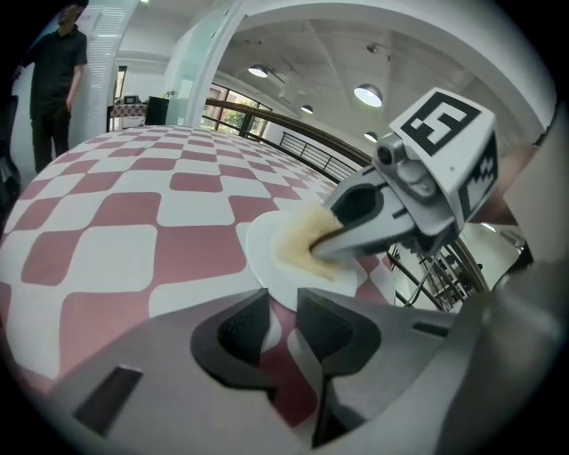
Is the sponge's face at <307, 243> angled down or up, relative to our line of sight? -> Down.
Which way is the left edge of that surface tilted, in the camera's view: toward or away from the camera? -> Toward the camera.
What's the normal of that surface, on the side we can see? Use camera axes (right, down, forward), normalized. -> [0.08, 0.30, -0.95]
